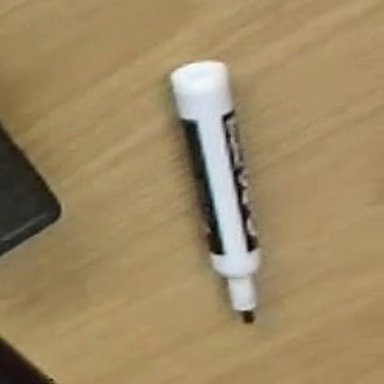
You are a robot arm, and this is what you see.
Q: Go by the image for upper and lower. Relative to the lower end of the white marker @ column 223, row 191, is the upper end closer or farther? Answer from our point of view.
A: Closer
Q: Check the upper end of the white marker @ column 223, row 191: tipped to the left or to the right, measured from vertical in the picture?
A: Left
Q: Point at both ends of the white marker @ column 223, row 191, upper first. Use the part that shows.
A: column 196, row 61 and column 250, row 322
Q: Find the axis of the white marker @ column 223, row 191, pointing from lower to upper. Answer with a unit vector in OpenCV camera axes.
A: [-0.17, -0.89, -0.43]
